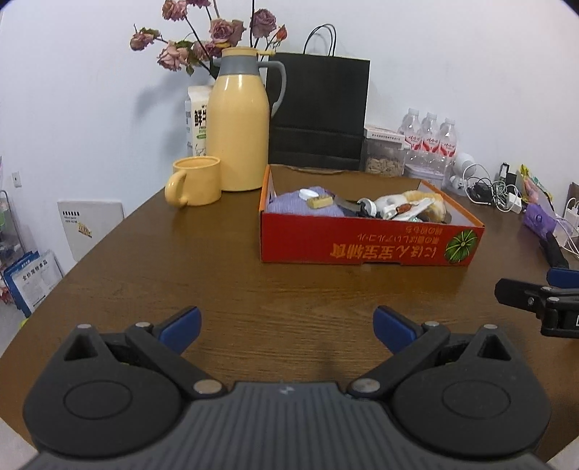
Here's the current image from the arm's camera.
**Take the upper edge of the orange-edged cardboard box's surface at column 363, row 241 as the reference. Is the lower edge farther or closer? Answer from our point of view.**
farther

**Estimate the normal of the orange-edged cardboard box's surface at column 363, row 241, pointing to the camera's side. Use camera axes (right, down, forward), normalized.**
[0.01, 0.52, -0.85]

